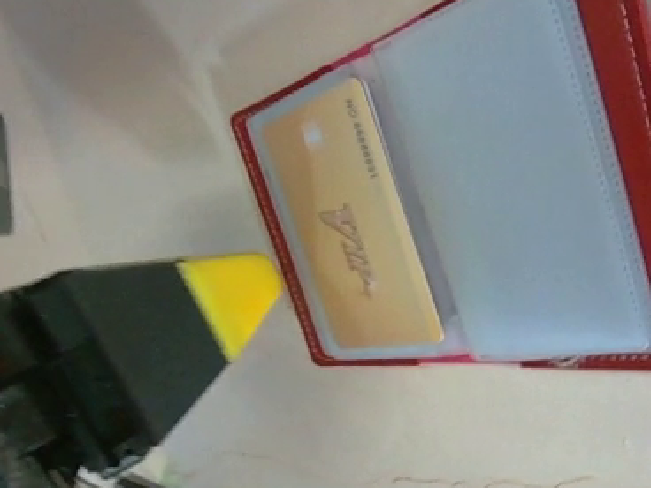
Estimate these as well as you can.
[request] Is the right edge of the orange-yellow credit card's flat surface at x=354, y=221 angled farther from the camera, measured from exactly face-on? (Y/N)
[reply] N
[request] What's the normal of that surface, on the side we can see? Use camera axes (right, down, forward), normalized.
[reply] x=-0.74, y=0.30, z=-0.61
